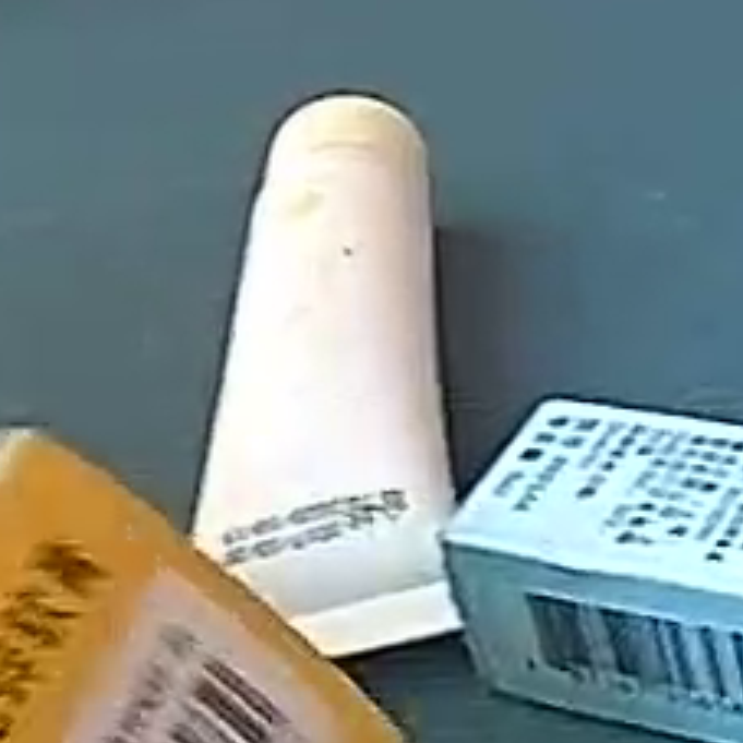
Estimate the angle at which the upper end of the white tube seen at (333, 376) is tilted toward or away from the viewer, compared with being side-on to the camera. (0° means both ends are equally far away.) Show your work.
Ends: upper (349, 96); lower (325, 657)
Axis, lower to upper (right, down, forward): (0.01, -0.66, 0.75)
Result: away from the viewer by 50°

